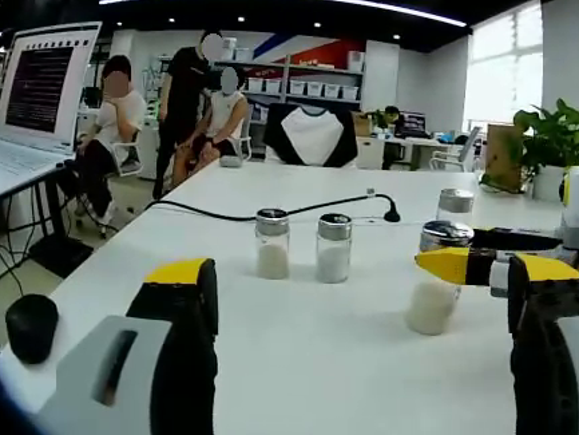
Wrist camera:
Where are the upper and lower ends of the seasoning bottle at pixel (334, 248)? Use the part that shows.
(336, 214) and (332, 283)
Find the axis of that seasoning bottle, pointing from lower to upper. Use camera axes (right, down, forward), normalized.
x=0.04, y=-0.94, z=-0.33
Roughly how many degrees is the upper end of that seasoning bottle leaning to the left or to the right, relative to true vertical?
0 degrees
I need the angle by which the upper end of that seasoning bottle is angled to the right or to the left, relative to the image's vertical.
3 degrees right
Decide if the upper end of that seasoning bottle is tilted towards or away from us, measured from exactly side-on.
Towards
